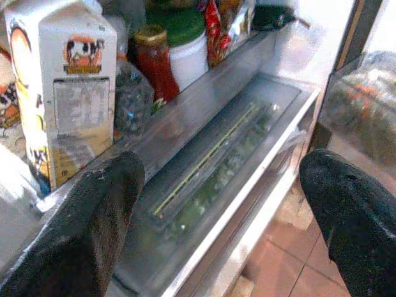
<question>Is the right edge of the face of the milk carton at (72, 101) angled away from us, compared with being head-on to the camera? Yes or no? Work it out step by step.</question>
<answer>Normal (right, down, forward): [0.72, 0.44, -0.54]
Result: yes</answer>
